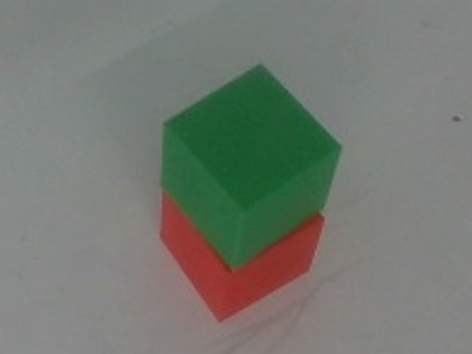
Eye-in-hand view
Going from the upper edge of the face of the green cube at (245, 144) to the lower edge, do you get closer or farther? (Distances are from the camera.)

Closer

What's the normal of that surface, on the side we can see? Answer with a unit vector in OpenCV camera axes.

x=0.10, y=-0.37, z=-0.92

